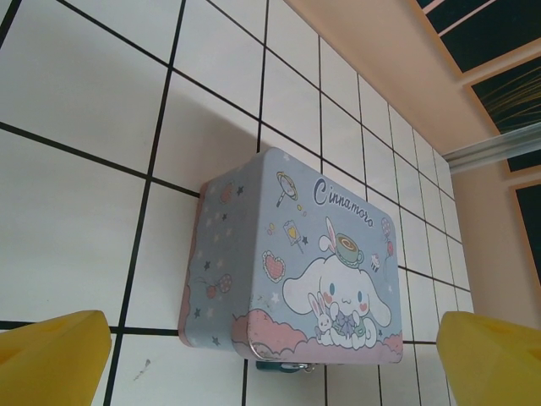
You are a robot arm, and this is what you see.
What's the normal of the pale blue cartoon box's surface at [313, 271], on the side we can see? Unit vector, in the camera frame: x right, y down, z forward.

(0.69, -0.23, -0.68)

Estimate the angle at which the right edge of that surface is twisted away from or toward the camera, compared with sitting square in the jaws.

44° away

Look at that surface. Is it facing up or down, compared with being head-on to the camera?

up

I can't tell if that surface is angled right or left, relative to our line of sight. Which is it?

right

